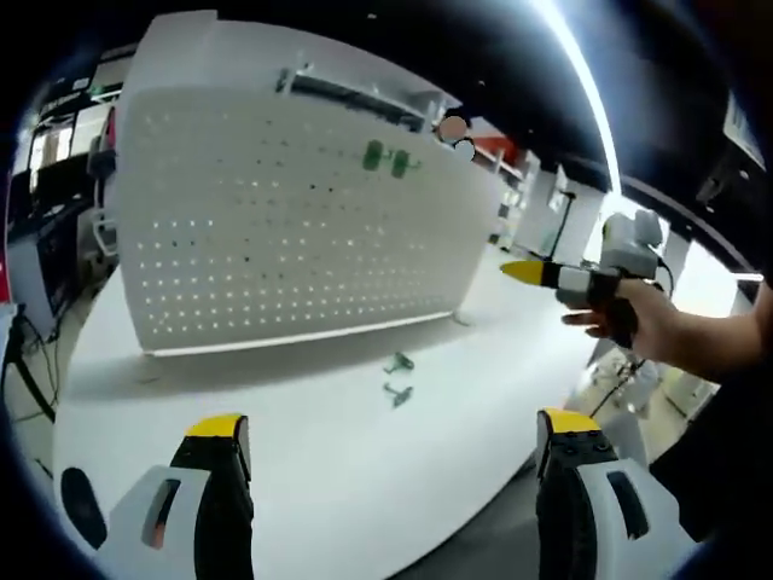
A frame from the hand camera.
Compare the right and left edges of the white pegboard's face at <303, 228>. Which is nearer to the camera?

The left edge.

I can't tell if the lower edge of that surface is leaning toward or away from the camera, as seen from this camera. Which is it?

Away from the camera.

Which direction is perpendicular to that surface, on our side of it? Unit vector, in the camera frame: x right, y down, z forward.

(0.54, 0.49, -0.68)

